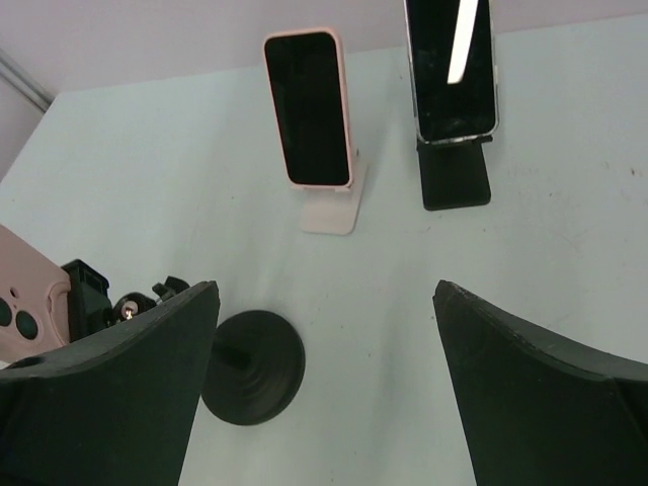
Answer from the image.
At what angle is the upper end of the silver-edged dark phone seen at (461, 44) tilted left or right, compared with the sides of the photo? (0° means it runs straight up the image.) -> 10 degrees right
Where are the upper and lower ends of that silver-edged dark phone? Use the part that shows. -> (469, 0) and (454, 84)
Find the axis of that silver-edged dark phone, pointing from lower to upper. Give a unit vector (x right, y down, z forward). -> (0.10, -0.95, -0.31)
